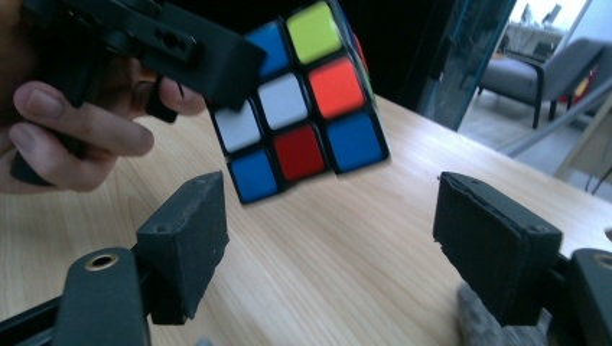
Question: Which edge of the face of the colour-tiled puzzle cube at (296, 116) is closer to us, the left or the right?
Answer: Right.

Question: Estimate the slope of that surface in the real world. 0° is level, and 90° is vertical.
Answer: 73°.

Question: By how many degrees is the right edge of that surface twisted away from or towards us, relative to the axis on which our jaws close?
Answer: 9° towards.

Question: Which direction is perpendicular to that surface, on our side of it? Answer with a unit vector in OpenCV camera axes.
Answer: x=-0.14, y=0.24, z=-0.96

